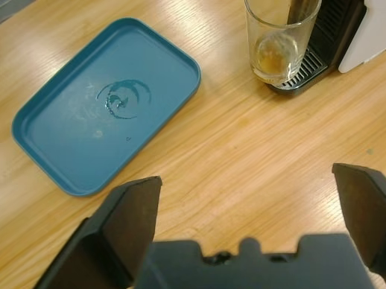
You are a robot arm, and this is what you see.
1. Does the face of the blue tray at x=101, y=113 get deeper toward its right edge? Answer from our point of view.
no
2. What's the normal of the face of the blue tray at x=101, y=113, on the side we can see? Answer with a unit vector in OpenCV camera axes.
[-0.22, -0.37, -0.90]
